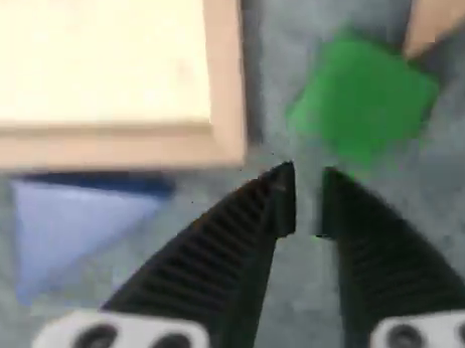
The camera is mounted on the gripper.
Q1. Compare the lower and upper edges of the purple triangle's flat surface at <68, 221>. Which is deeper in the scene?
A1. lower

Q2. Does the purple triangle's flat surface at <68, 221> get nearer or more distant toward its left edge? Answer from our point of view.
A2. more distant

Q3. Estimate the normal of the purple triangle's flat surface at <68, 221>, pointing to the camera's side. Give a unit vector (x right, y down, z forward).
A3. [-0.17, 0.50, -0.85]

